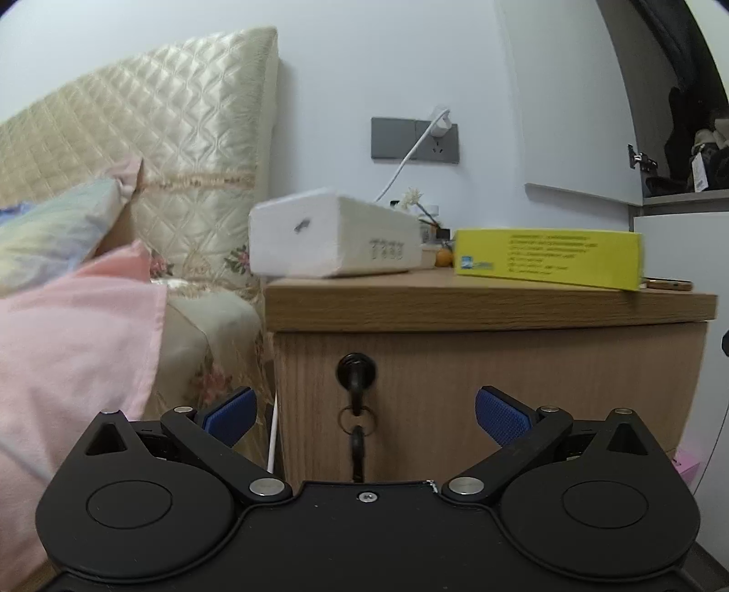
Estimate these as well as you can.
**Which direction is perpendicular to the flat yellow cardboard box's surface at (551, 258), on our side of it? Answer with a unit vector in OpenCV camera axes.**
(-0.76, 0.05, -0.65)

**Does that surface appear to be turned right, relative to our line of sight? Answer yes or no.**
no

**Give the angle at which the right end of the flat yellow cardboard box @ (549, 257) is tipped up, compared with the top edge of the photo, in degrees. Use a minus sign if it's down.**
-4

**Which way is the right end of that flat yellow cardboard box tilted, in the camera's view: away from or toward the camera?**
toward

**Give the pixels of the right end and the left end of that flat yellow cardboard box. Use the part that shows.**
(644, 266) and (453, 252)

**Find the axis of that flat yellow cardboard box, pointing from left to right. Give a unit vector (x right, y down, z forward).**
(0.65, 0.11, -0.75)

